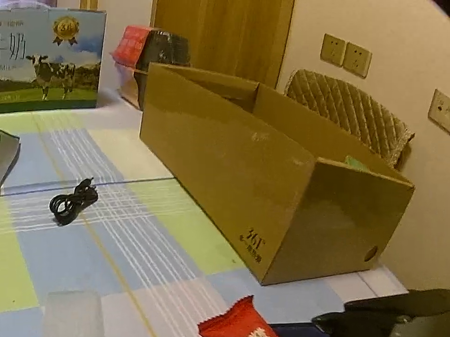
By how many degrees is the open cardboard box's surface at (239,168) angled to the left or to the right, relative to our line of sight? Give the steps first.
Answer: Normal (right, down, forward): [-0.81, -0.01, -0.58]
Result: 52° left.
